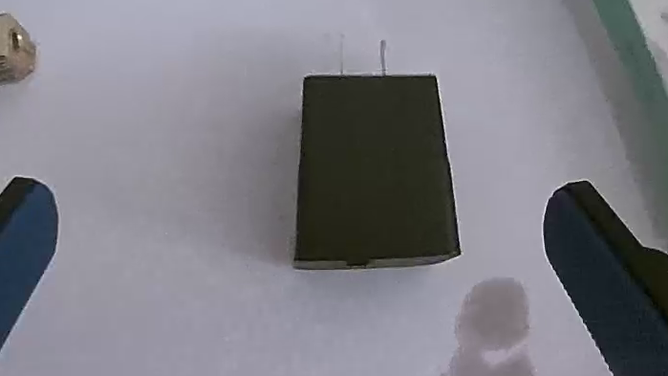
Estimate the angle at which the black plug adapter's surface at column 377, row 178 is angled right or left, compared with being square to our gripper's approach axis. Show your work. Normal (right, down, forward): x=0.09, y=-0.23, z=-0.97
Fingers: x=-0.06, y=-0.53, z=0.84
Result: right by 2 deg
